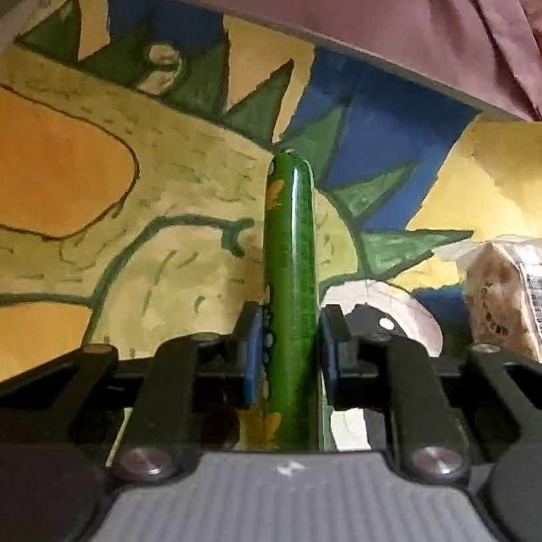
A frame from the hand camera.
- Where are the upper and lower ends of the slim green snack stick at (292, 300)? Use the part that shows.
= (289, 149) and (294, 449)
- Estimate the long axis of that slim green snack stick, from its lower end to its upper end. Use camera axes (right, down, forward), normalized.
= (0.01, -0.86, 0.50)
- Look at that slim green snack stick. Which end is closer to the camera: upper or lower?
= Lower.
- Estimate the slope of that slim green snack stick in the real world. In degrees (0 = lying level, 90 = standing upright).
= 1°.
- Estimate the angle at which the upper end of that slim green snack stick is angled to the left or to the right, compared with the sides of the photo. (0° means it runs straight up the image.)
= 1° left.
